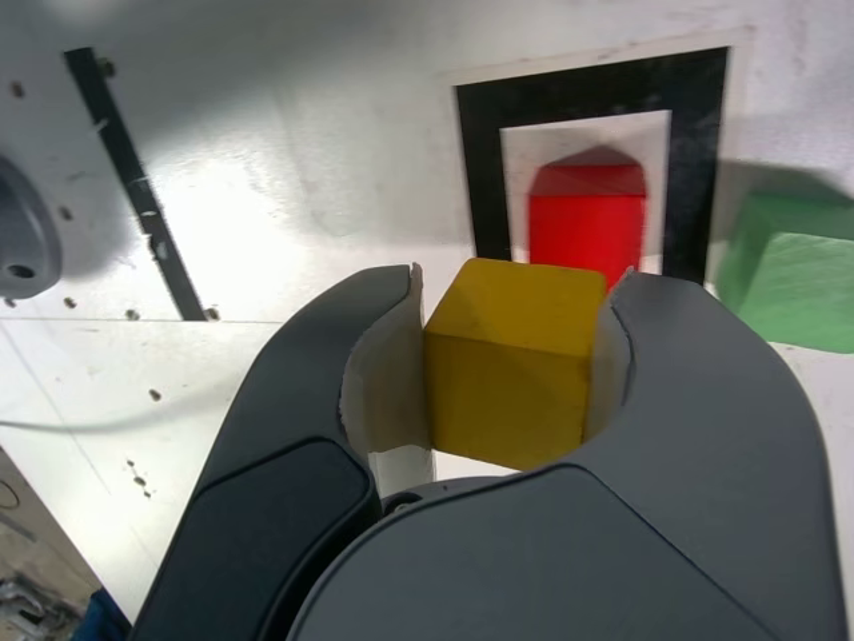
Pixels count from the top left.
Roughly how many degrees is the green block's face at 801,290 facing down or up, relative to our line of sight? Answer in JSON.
{"direction": "down", "degrees": 28}
